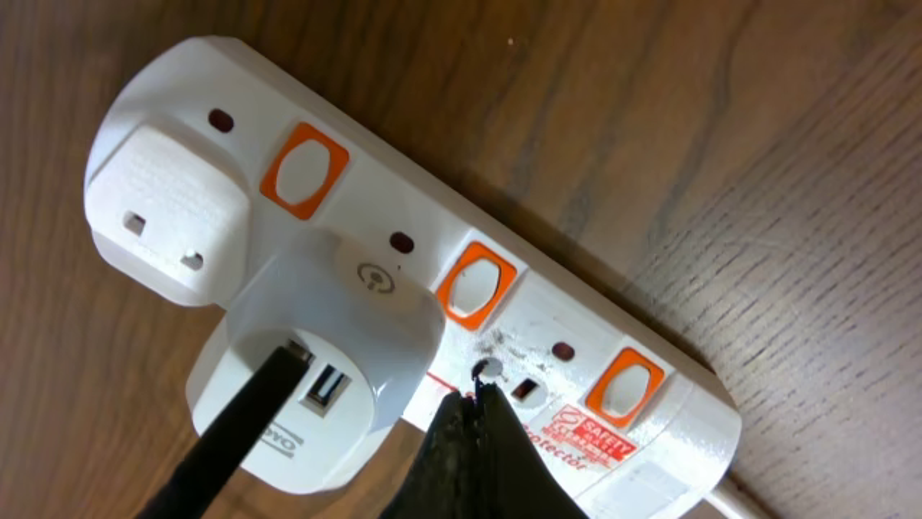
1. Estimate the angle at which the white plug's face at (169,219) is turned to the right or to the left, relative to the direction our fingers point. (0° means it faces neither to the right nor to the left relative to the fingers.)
7° left
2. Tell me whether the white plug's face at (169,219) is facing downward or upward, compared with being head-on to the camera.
down
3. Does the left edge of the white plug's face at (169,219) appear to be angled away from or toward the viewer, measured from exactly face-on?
away
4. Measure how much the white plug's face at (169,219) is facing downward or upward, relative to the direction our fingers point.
0°
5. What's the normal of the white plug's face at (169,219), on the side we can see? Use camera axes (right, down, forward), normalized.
[-0.12, 0.42, -0.90]
